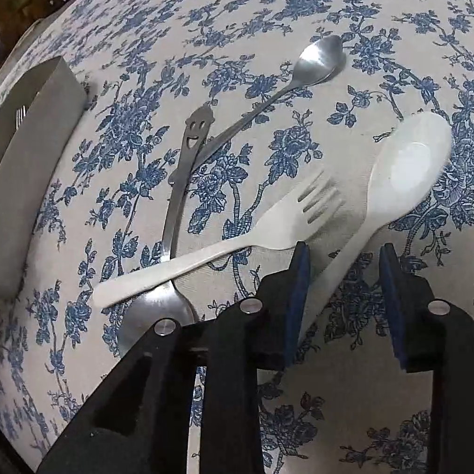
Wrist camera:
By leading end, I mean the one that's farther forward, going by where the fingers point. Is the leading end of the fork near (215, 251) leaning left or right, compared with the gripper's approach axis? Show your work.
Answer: Ends: right (342, 199); left (91, 300)
Axis, left to right (right, down, forward): (0.91, -0.38, -0.15)
Fingers: (0.34, -0.43, 0.84)
Result: right
